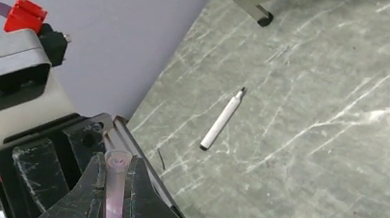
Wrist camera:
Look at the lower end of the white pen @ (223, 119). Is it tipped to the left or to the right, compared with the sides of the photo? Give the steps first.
Ends: lower (202, 149); upper (245, 87)
Result: Left.

